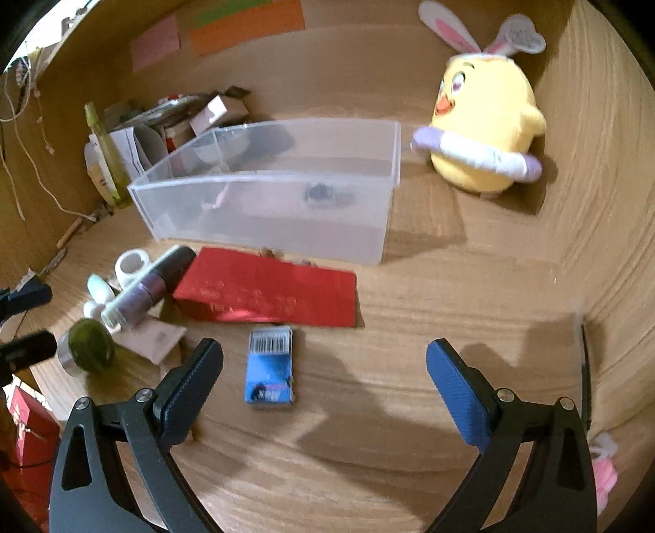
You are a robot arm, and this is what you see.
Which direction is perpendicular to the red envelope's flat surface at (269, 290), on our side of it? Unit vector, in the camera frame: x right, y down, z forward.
[0.15, -0.71, -0.69]
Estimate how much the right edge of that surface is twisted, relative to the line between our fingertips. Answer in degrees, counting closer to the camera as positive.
-8
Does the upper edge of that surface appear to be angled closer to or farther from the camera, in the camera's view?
farther from the camera
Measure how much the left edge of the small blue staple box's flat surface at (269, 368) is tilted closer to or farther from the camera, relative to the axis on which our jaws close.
farther from the camera by 6°
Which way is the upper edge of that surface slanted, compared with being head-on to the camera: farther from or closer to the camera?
farther from the camera
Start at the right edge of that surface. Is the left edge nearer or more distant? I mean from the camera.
more distant
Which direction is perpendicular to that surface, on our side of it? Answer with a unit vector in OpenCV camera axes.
[-0.08, -0.70, -0.71]
